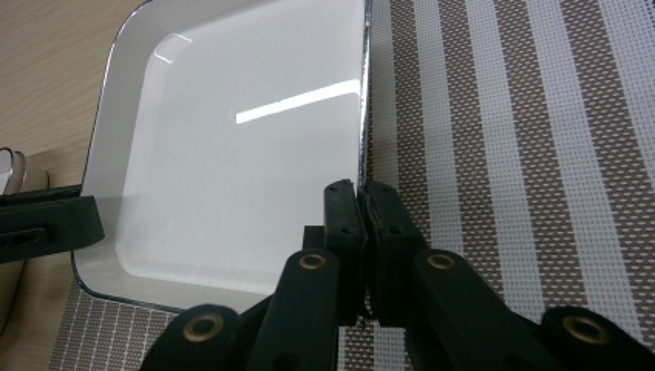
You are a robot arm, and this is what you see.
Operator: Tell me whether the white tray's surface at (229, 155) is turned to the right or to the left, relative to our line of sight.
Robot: Left
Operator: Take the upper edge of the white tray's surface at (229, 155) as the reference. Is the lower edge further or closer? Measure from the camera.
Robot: Closer
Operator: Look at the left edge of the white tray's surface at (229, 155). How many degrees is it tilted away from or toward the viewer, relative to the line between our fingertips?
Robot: 23° away
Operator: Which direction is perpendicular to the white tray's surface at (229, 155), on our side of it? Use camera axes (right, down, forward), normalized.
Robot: x=-0.38, y=-0.22, z=-0.90
